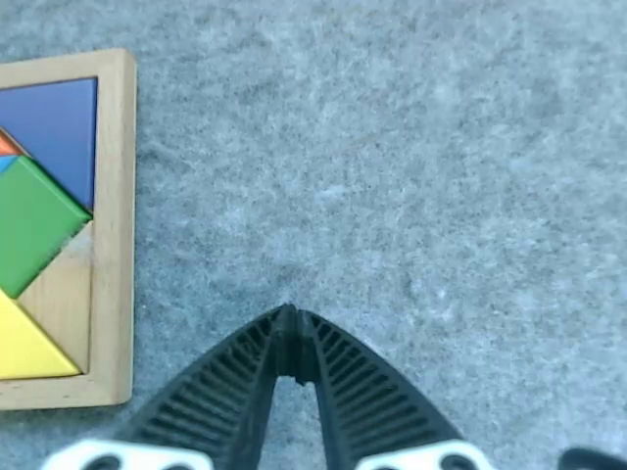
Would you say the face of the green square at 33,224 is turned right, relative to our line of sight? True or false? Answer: False.
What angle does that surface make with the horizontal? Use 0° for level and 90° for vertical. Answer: 1 degree.
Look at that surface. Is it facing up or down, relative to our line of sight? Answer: Up.
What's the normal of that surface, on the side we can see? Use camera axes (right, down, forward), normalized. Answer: (-0.11, -0.18, -0.98)
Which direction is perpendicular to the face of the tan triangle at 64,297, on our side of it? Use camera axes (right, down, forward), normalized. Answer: (-0.12, -0.19, -0.98)
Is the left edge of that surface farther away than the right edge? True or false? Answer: True.
